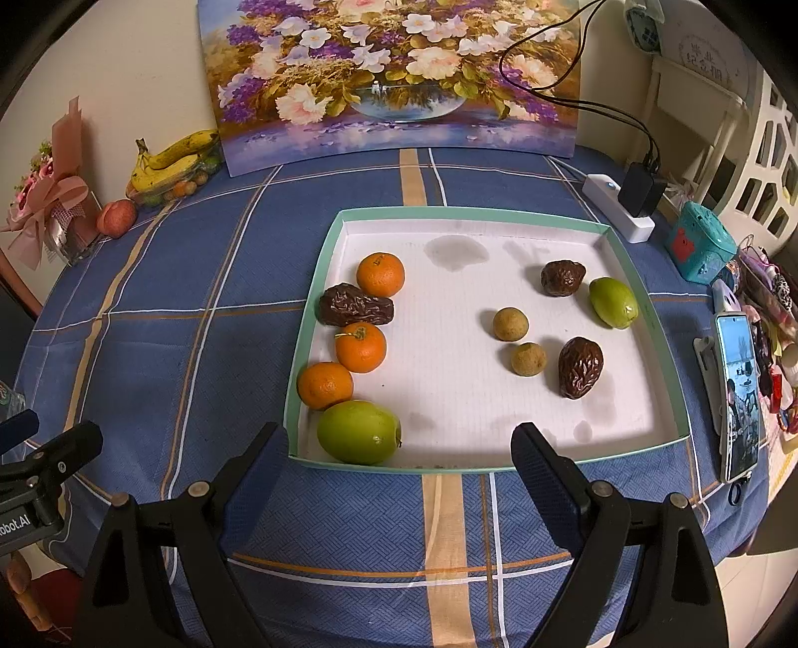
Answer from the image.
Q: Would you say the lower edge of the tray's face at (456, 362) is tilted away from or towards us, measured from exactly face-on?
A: towards us
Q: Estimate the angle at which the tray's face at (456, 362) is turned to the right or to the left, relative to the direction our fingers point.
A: 5 degrees to the left
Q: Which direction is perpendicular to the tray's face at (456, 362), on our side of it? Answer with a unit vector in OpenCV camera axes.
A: (-0.05, -0.55, -0.83)
